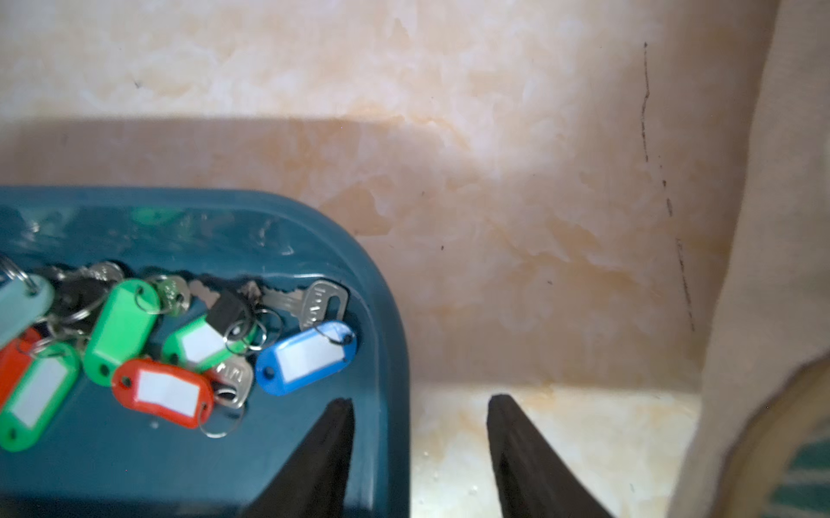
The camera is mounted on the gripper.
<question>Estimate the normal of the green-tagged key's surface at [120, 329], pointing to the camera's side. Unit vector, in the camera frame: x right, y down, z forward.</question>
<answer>(0.00, 0.00, -1.00)</answer>
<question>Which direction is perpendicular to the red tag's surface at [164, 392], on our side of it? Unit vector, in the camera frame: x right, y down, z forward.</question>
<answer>(-0.02, -0.03, -1.00)</answer>
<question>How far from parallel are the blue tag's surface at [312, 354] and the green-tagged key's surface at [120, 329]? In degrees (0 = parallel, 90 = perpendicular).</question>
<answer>6 deg</answer>
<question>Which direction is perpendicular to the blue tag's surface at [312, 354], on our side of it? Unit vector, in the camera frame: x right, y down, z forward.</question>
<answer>(-0.04, -0.10, -0.99)</answer>
